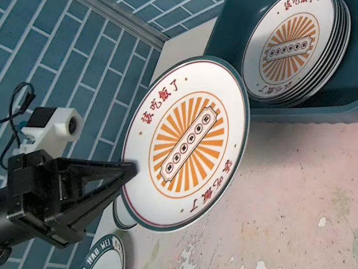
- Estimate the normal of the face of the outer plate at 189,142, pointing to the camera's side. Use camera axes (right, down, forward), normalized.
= [-0.69, -0.28, -0.67]
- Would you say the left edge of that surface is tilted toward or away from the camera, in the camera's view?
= away from the camera
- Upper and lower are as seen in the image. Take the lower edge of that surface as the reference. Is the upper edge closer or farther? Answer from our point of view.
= farther
